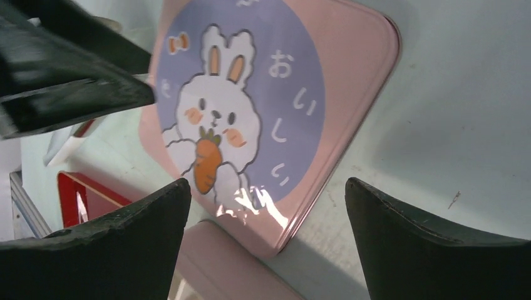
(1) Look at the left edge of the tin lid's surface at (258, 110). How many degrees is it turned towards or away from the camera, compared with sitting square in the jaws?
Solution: Away by 32°.
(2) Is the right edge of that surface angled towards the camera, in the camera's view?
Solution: Yes.
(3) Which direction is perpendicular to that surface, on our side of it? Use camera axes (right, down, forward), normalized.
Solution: (-0.55, 0.18, -0.81)
